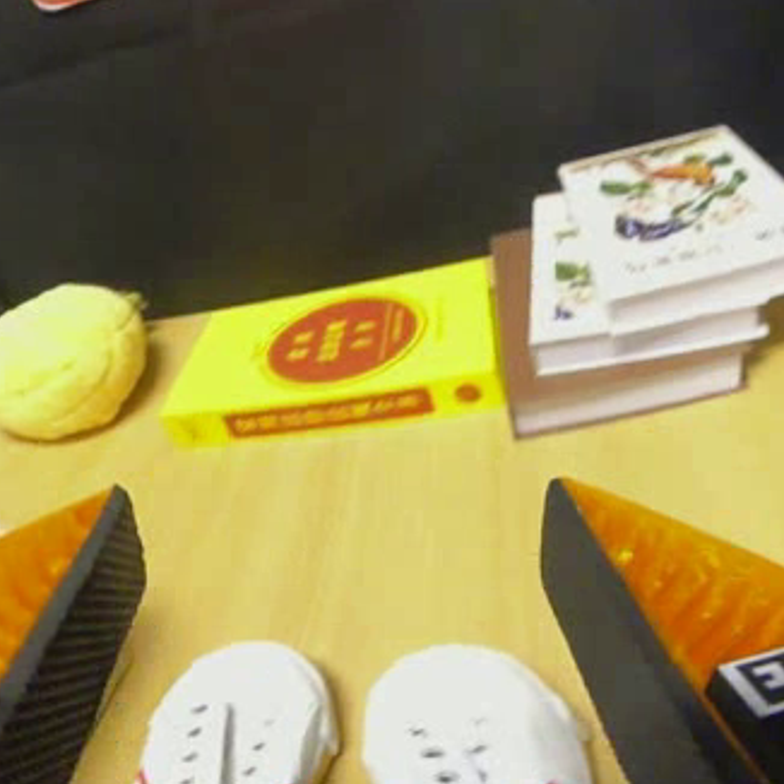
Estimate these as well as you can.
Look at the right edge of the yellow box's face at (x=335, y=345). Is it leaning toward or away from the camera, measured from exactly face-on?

toward the camera

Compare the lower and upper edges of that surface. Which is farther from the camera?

the upper edge

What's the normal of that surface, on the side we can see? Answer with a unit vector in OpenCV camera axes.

x=-0.26, y=-0.76, z=-0.60

